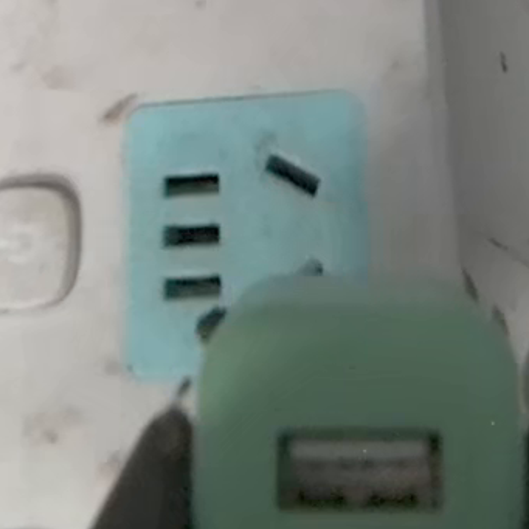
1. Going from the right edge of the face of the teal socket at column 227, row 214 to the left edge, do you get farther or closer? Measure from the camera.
farther
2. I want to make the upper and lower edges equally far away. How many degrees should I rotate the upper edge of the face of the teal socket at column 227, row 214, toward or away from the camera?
turn it toward the camera by 3 degrees
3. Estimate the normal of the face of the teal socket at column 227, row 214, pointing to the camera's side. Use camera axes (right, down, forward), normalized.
[-0.16, 0.00, -0.99]
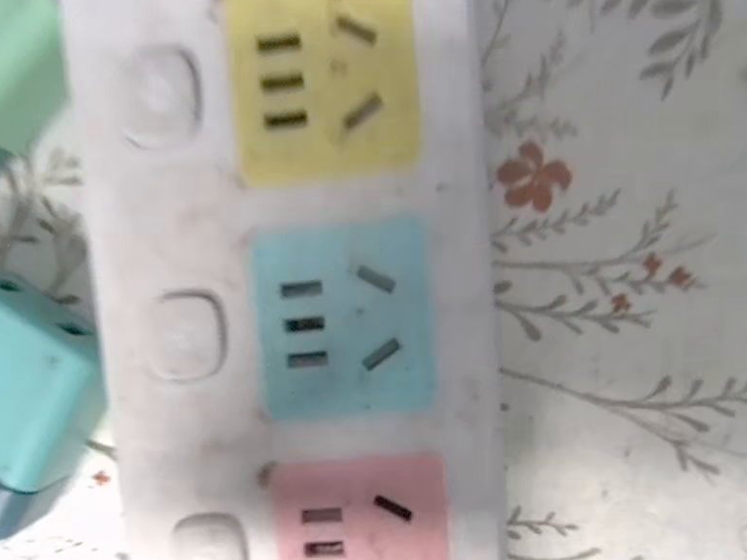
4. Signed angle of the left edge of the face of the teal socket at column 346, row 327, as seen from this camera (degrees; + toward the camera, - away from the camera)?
-4
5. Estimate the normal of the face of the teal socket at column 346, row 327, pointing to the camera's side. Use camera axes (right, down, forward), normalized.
[-0.02, -0.03, -1.00]
